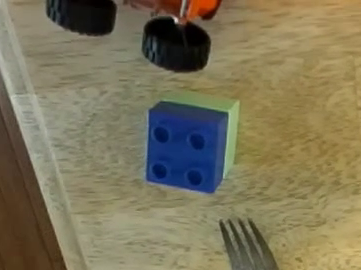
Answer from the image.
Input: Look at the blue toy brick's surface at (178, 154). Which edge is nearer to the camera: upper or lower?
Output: upper
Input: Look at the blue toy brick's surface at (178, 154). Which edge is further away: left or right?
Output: left
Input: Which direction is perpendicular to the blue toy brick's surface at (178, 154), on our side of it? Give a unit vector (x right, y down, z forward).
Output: x=-0.32, y=0.32, z=-0.89
